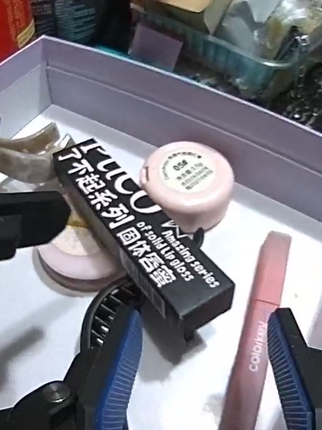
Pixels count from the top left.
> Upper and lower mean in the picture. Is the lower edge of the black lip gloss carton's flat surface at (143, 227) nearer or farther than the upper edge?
Nearer
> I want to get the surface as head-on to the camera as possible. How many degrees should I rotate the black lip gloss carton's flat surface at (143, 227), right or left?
Turn it 4° right
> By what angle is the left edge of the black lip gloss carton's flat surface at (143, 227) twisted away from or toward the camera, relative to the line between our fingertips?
3° toward the camera
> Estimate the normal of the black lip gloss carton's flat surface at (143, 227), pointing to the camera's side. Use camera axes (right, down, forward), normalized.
[-0.02, -0.71, -0.70]
